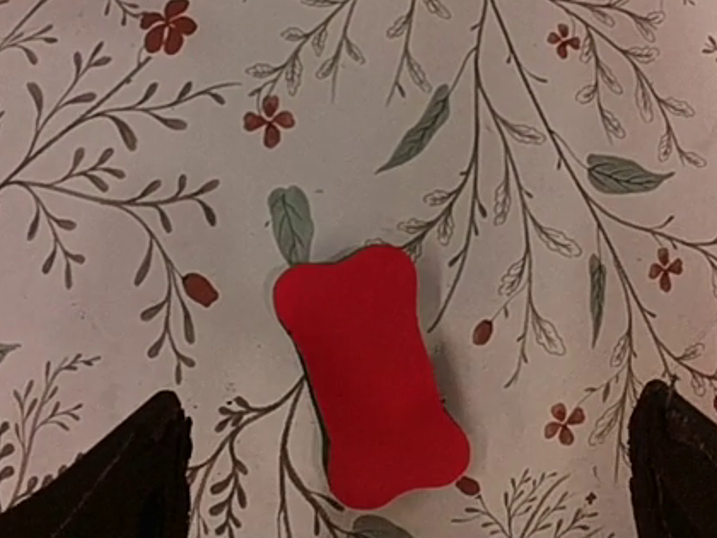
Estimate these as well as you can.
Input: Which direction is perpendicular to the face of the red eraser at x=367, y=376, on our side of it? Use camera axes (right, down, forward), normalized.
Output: [0.05, -0.02, -1.00]
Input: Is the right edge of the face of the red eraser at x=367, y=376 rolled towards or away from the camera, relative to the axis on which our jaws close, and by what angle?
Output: away from the camera by 8°
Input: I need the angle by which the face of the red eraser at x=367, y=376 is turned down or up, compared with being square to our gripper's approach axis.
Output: up by 41°
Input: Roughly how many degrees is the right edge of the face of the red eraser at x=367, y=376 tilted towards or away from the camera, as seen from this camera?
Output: away from the camera by 4°
